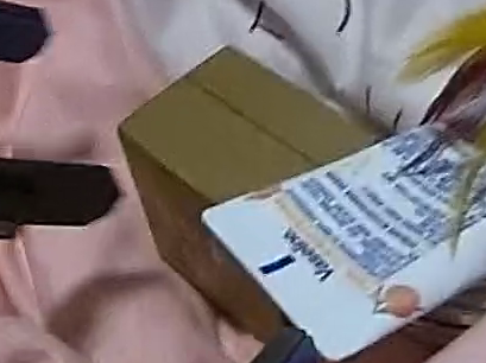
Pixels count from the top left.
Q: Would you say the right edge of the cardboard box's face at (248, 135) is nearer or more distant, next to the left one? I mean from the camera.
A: nearer
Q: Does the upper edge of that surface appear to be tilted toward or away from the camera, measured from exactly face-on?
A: away
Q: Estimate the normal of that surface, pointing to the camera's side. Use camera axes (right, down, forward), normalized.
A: [-0.22, -0.68, -0.70]
